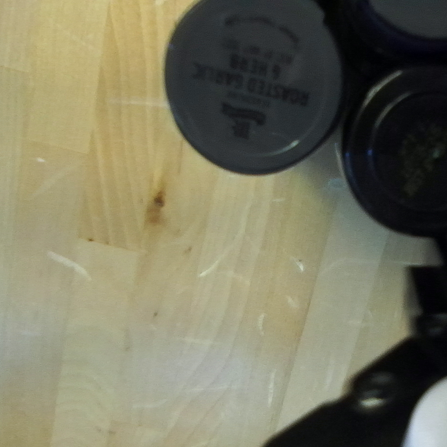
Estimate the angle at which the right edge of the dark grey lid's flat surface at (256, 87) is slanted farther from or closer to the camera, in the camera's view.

9 degrees closer

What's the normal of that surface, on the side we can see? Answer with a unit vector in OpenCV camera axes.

x=-0.22, y=0.20, z=-0.96

